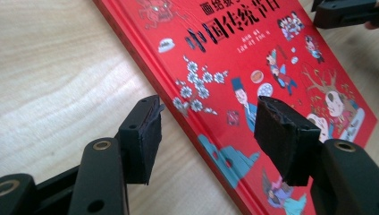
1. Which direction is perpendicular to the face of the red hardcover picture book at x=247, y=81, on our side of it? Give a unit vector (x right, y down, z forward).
x=0.39, y=-0.24, z=-0.89
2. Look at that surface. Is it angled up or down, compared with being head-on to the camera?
up
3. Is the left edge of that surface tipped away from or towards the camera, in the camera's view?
towards
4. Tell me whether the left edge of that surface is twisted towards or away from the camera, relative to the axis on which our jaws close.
towards
